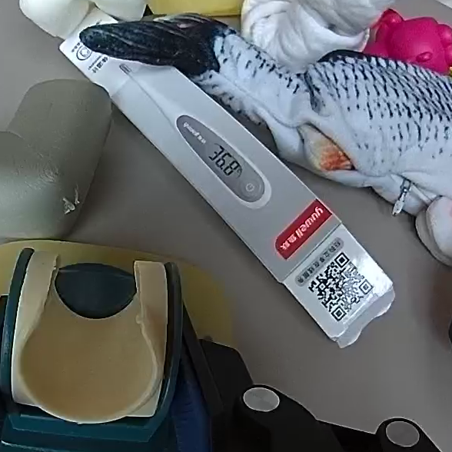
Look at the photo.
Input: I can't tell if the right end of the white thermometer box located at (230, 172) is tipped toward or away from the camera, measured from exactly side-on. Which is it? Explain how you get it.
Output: Ends: right (373, 323); left (74, 31)
Axis, left to right (right, down, forward): x=0.65, y=0.69, z=-0.31
Result: toward
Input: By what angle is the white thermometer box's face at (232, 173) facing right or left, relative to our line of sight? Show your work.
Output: Normal (right, down, forward): x=-0.25, y=-0.21, z=-0.95
Result: left by 14 degrees
